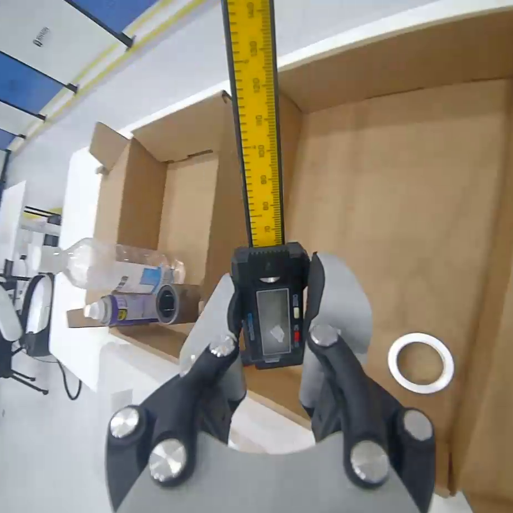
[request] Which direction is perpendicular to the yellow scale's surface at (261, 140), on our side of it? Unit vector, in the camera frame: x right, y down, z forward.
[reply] [0.02, 0.42, -0.91]
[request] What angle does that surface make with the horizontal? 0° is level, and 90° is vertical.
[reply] 51°
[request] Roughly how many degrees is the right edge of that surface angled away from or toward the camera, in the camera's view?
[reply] away by 2°
